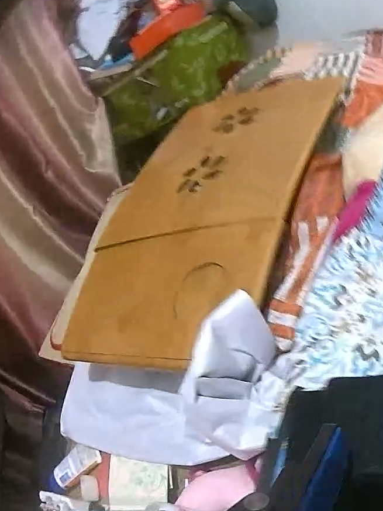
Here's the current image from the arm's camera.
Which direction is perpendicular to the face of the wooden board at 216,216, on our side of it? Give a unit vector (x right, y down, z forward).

x=-0.54, y=-0.58, z=-0.61

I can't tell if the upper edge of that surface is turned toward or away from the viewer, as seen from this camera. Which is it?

away

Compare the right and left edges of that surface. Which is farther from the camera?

left

